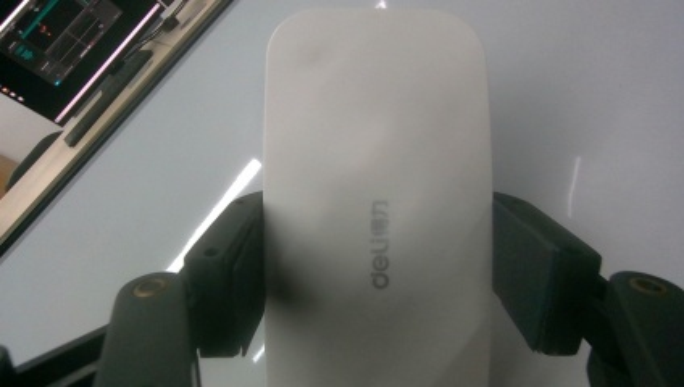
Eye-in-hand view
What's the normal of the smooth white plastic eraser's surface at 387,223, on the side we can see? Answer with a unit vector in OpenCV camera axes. x=0.00, y=-0.07, z=-1.00
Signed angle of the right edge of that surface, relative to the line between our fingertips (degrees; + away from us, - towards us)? 0
